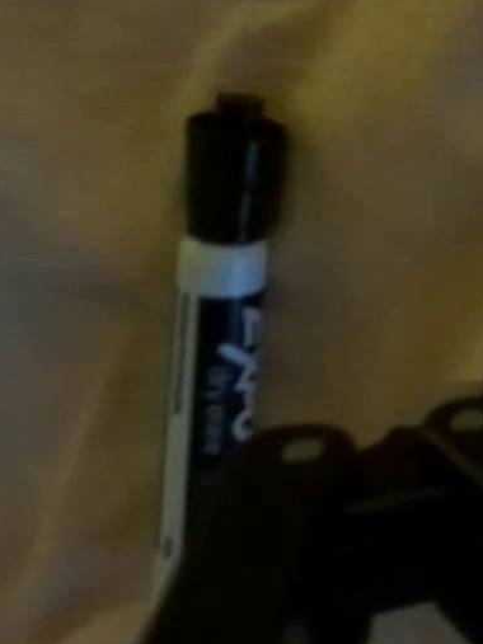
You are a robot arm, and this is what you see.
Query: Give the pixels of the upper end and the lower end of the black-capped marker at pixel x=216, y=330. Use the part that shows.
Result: x=249, y=96 and x=179, y=586
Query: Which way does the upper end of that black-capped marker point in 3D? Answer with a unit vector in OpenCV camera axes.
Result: x=0.10, y=-0.89, z=-0.44
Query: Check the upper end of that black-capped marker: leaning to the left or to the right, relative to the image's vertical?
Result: right
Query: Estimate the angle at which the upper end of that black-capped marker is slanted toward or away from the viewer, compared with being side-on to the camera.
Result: toward by 28 deg
